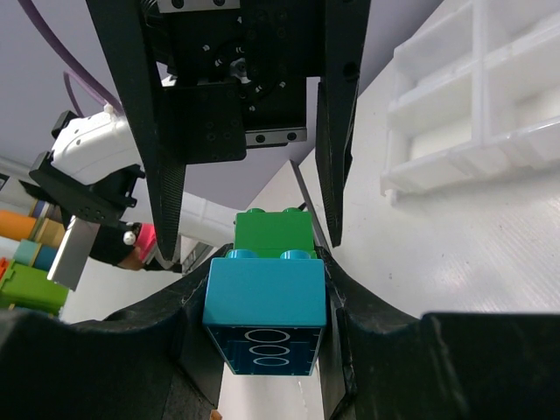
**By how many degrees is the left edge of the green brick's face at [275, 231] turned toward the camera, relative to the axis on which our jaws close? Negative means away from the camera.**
0

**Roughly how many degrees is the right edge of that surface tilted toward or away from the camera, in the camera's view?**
2° toward the camera

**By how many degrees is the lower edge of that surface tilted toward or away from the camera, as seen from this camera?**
38° toward the camera

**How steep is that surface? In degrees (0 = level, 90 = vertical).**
51°

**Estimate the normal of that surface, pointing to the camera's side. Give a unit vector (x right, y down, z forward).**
x=-0.02, y=-0.66, z=-0.75

